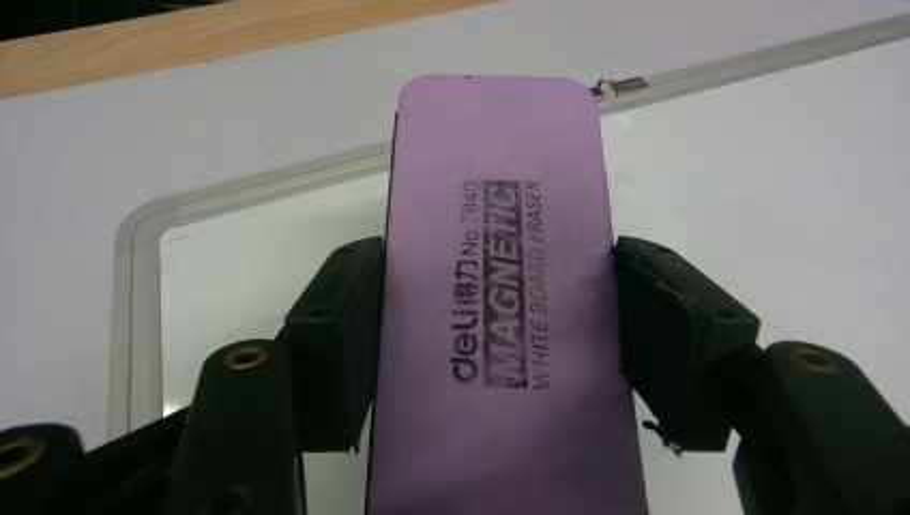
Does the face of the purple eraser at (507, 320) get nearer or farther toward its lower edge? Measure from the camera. Nearer.
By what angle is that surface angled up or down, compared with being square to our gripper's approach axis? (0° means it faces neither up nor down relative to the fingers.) 40 degrees up.
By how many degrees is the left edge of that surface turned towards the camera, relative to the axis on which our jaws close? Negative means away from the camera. 1
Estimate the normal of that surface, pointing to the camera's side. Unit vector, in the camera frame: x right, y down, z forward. [0.02, -0.38, -0.93]
